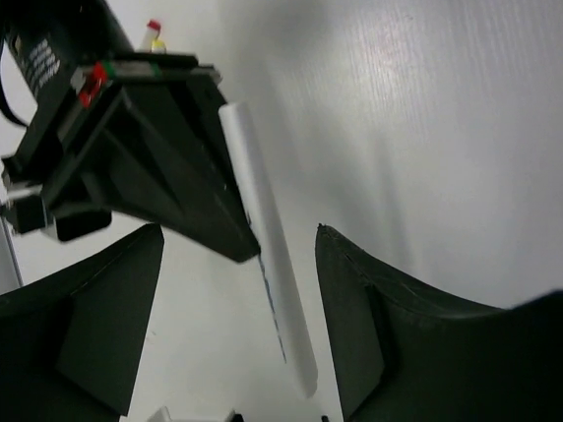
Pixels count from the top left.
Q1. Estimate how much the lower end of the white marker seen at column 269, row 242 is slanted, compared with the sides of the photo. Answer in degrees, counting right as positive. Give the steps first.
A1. Ends: lower column 312, row 396; upper column 231, row 103
Result: 15

